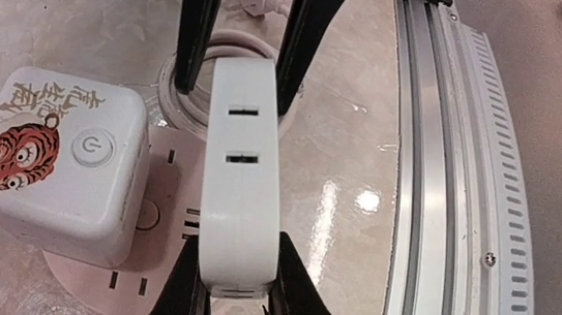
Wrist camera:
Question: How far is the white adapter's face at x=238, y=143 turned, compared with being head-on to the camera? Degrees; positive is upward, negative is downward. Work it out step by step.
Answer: Normal (right, down, forward): x=0.13, y=-0.45, z=-0.89
Result: 29

